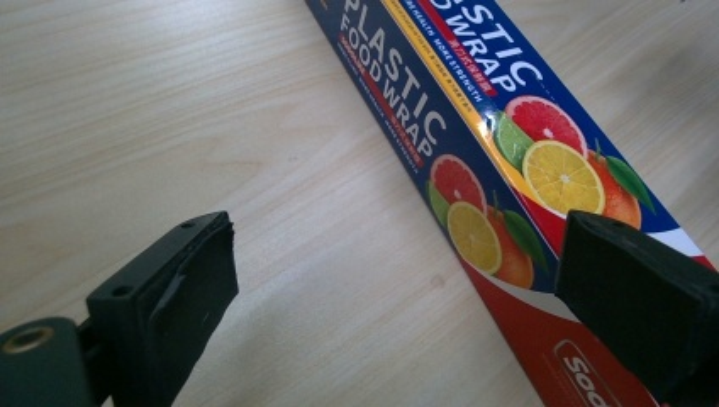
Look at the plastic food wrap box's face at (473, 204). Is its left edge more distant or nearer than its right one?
More distant.
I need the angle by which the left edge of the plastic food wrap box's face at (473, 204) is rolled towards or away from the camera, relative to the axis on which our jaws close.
Away by 58 degrees.
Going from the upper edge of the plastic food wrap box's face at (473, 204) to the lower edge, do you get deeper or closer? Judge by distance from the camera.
Deeper.
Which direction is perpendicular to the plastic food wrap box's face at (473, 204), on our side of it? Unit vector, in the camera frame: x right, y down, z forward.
x=-0.85, y=0.31, z=-0.42
